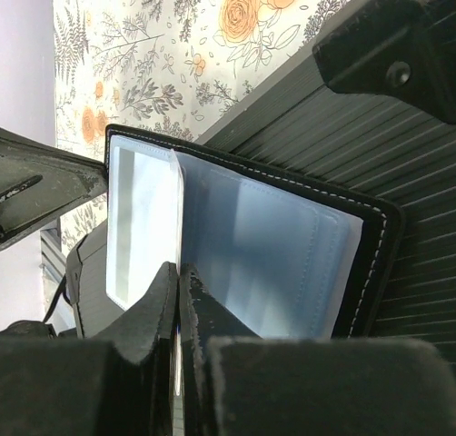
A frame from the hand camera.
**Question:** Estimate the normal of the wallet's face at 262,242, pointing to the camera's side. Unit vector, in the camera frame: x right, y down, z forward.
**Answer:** (-0.73, 0.10, -0.68)

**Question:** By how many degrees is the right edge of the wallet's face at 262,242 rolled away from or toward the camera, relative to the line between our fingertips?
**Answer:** 53° toward the camera.

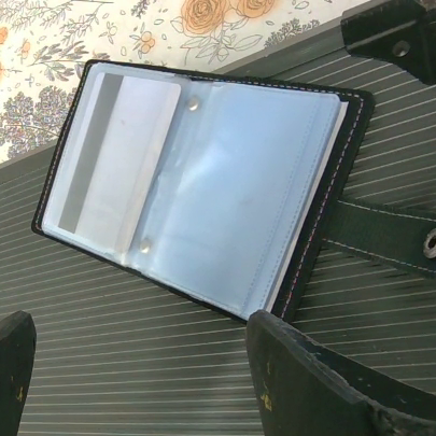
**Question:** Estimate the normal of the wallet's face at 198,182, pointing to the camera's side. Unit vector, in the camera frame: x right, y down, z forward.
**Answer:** (-0.39, -0.16, -0.91)

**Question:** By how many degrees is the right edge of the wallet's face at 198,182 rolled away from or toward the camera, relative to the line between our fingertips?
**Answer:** 31° toward the camera.

